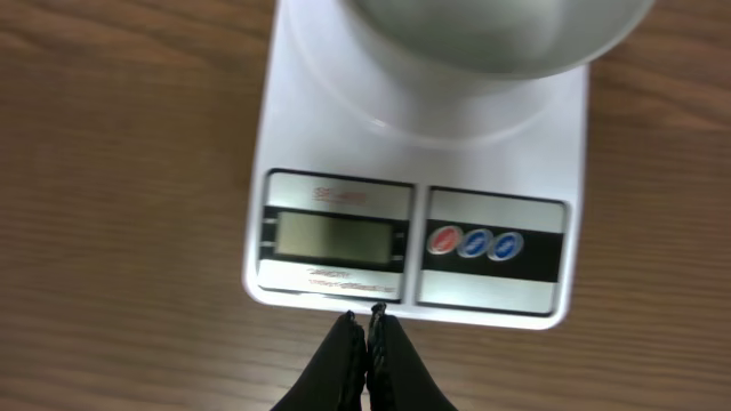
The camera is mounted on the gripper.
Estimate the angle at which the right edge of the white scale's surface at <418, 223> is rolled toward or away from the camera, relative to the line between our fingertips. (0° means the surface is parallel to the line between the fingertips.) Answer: Away from the camera by 3°.
